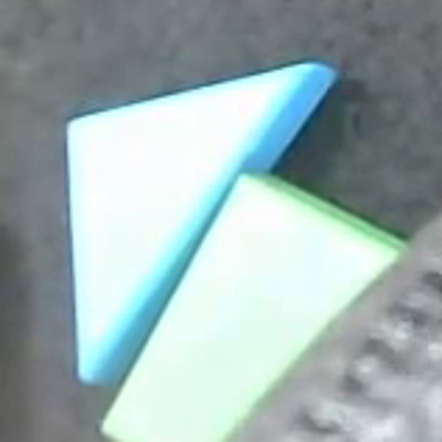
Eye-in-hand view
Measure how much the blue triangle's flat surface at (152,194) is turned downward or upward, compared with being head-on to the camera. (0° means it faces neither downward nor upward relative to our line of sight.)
Upward by 3°.

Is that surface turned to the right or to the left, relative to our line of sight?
To the left.

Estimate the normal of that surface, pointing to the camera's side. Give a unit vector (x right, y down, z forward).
(-0.49, -0.03, -0.87)

